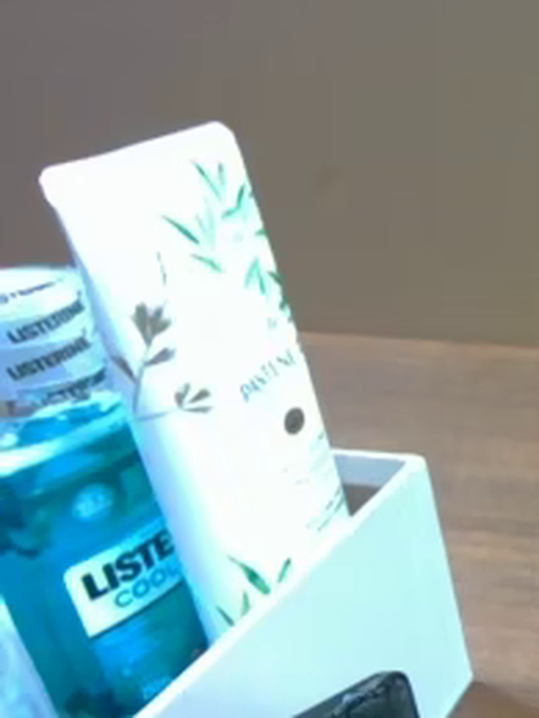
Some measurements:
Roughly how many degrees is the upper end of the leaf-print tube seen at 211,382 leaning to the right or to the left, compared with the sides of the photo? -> 19 degrees to the left.
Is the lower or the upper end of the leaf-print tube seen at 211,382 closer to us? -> The upper end.
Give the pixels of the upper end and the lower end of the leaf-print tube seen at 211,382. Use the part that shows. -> 125,130 and 289,613
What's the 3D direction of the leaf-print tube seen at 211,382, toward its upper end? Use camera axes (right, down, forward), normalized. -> (-0.23, -0.94, -0.25)
